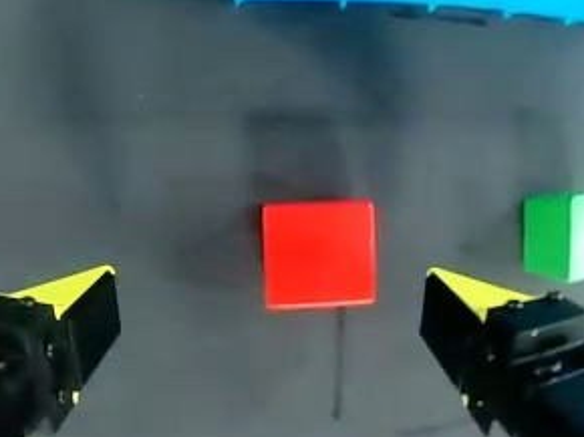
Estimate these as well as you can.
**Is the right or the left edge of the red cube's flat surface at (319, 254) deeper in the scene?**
Right

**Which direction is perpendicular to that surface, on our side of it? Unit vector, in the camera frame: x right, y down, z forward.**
[0.09, 0.05, -0.99]

